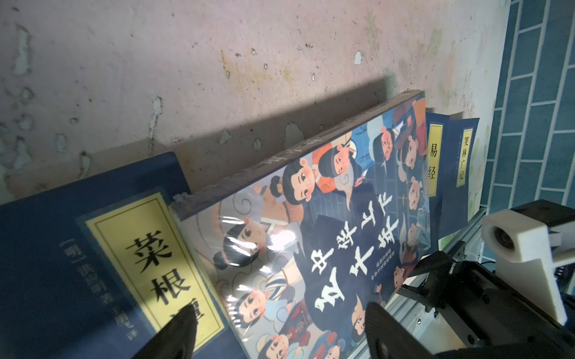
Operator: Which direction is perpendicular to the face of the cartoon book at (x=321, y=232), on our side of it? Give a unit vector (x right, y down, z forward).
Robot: x=0.58, y=0.07, z=-0.81
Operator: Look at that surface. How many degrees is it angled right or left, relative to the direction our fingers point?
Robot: right by 34 degrees
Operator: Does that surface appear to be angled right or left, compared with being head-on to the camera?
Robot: right
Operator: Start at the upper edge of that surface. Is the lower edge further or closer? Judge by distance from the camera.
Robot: further
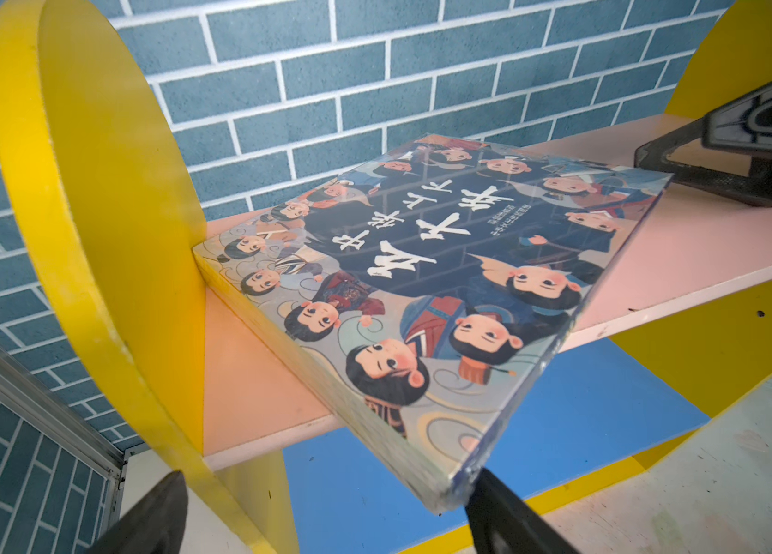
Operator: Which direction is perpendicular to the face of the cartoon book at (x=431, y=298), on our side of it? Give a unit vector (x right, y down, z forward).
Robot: x=-0.03, y=-0.81, z=-0.59
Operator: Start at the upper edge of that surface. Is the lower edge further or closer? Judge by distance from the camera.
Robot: closer
